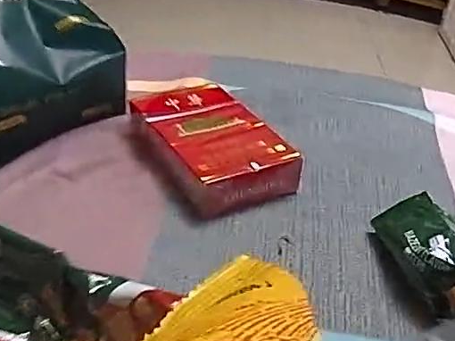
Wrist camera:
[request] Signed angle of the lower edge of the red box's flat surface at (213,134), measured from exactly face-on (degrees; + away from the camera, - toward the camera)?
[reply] -57
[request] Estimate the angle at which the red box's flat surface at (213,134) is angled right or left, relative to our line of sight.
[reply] Right by 5 degrees.
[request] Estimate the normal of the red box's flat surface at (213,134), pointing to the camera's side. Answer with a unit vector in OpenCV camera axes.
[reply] (0.07, -0.80, -0.60)
